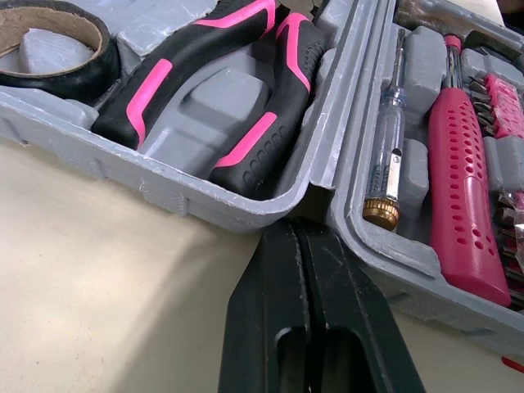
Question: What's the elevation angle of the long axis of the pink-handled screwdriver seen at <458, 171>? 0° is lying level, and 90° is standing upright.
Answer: 0 degrees

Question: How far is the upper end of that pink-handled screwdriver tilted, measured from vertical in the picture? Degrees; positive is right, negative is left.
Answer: -5

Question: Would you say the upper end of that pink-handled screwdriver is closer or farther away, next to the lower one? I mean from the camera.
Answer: farther away

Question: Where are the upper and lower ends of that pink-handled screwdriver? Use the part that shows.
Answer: <446, 37> and <469, 304>

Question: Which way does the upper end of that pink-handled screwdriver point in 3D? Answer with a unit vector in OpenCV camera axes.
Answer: (0.32, -0.72, 0.62)

